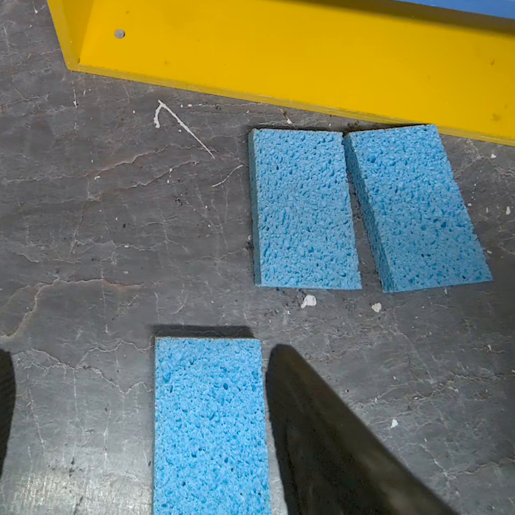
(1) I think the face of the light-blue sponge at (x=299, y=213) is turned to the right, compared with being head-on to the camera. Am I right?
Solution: yep
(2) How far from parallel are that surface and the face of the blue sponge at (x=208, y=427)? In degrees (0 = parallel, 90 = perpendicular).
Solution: 1 degree
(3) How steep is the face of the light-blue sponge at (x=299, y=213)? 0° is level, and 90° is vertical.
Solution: 1 degree
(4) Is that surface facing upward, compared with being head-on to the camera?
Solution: yep
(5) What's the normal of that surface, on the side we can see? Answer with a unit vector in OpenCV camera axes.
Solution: [0.30, -0.11, -0.95]
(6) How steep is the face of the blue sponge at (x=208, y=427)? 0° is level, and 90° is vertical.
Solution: 0 degrees
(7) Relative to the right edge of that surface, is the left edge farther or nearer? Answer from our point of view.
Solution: nearer
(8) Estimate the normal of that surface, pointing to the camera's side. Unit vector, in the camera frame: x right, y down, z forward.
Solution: [0.29, -0.12, -0.95]
